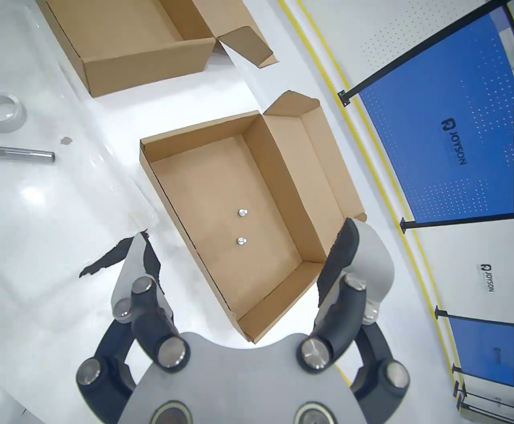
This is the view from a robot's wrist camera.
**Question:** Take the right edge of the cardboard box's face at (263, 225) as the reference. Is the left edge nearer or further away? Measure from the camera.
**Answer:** Nearer.

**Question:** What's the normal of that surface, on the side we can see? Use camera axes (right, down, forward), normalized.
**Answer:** (0.51, -0.12, -0.85)

